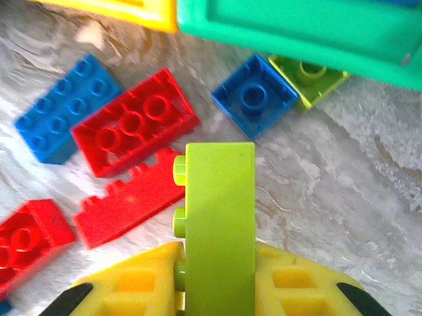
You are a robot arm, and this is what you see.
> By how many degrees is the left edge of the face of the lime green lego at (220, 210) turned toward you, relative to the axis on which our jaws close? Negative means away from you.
-1
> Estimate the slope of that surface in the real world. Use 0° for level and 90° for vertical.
9°
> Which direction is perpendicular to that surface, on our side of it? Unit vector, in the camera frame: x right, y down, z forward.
(-0.03, -0.01, -1.00)
